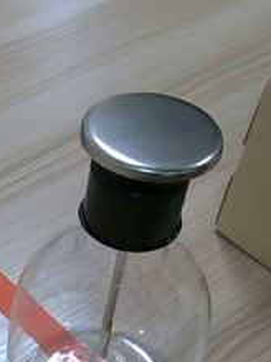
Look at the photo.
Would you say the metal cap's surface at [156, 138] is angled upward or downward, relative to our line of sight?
up
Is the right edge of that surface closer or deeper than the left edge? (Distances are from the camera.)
deeper
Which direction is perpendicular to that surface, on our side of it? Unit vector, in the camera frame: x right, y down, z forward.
(0.16, -0.78, -0.61)
